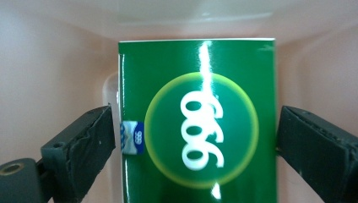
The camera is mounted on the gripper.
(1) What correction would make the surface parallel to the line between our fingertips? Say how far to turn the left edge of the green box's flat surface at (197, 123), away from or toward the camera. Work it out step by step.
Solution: Normal (right, down, forward): x=-0.03, y=-0.02, z=-1.00
Line between the fingertips: x=1.00, y=0.01, z=0.01
Result: Turn it 2° toward the camera
